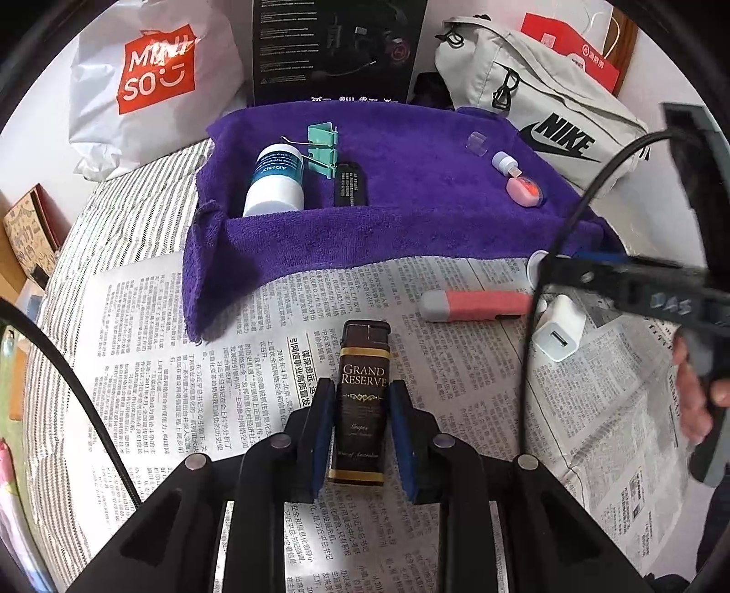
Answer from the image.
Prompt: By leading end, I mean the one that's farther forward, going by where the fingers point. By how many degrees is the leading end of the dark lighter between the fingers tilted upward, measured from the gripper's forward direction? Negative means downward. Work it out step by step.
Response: Ends: upper (x=369, y=319); lower (x=355, y=485)
Axis, lower to upper (right, down, forward): x=0.08, y=-0.84, z=0.54
Fingers: x=-0.03, y=-0.19, z=0.98
Result: 46

